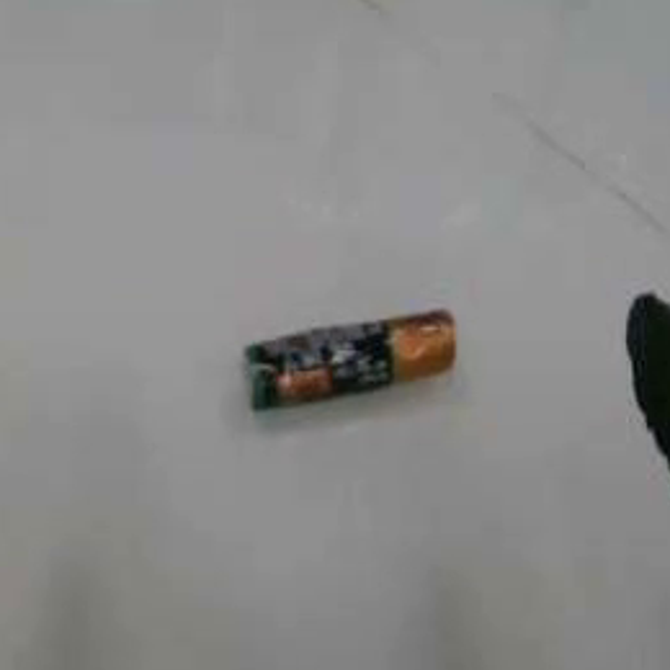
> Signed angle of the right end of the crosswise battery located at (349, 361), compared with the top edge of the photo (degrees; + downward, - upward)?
-11
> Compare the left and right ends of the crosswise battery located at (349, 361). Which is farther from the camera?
Right
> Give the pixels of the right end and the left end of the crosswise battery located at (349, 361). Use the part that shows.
(457, 340) and (246, 381)
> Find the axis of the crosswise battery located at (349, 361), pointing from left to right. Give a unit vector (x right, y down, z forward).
(0.96, -0.14, 0.26)
